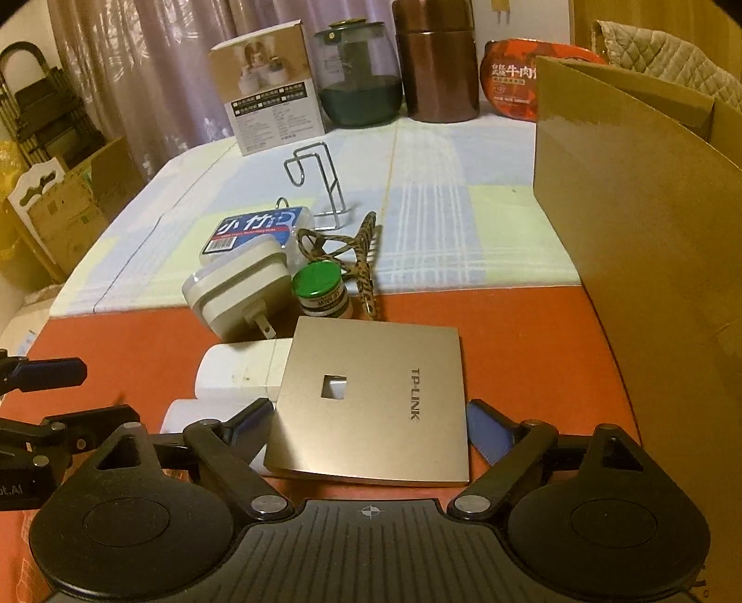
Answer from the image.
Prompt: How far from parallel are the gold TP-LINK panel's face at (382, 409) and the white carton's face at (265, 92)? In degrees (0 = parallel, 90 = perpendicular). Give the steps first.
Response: Normal (right, down, forward): [-0.01, -0.68, -0.74]
Other normal: [0.12, 0.70, -0.70]
Result: 88°

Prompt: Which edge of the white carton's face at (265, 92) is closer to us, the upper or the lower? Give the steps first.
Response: Normal (right, down, forward): [0.12, 0.70, -0.70]
Result: upper

